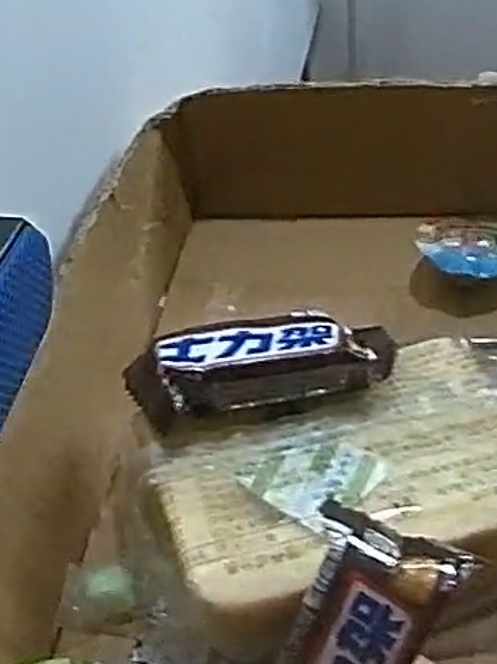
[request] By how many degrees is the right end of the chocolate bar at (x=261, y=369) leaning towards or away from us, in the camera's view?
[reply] 7° away
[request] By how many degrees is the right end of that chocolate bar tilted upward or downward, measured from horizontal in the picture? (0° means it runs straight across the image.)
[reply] 8° up
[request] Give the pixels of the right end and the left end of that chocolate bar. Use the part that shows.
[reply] (x=397, y=348) and (x=126, y=384)
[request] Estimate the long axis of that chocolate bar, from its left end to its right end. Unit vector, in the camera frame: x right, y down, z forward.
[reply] (0.98, -0.13, 0.11)
